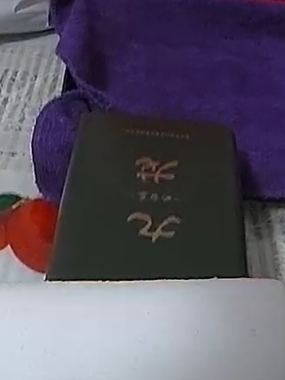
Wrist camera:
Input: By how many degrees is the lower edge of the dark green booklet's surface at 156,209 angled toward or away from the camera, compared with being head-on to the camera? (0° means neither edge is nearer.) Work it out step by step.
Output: Normal (right, down, forward): (0.07, -0.70, -0.71)
Result: 42° toward
